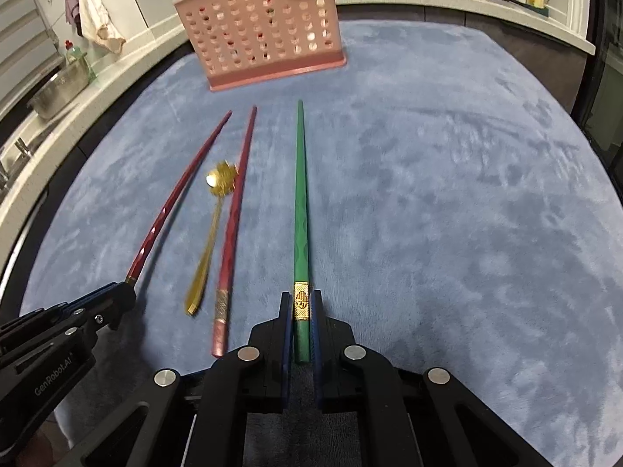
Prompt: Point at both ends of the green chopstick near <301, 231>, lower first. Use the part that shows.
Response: <302, 362> and <300, 100>

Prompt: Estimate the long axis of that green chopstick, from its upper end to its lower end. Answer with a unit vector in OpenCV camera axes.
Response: (0.03, 0.78, -0.63)

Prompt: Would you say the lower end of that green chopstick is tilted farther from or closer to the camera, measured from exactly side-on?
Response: closer to the camera

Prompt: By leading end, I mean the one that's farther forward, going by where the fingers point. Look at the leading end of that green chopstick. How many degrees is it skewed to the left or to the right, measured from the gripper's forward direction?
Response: to the left by 1 deg

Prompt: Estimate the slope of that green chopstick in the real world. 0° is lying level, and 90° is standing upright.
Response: 6 deg

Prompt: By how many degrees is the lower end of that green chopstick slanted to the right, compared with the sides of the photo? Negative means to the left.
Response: 0

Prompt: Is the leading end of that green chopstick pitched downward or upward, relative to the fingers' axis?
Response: upward

